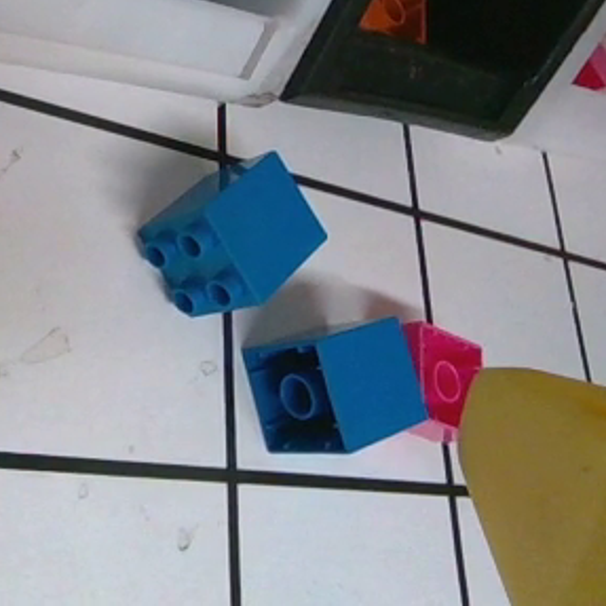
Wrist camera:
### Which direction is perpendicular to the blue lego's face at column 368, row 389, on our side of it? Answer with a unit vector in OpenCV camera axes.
(0.72, -0.16, -0.67)

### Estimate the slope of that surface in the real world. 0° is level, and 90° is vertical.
1°

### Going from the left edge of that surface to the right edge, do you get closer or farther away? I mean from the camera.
farther away

